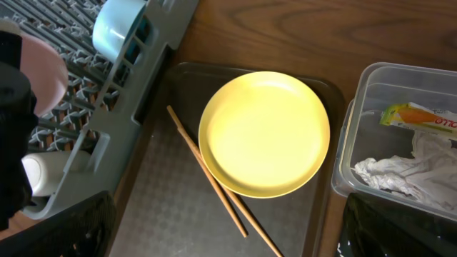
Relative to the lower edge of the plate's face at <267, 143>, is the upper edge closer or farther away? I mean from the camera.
farther away
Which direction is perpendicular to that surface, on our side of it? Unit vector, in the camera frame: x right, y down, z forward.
(-0.23, -0.25, -0.94)
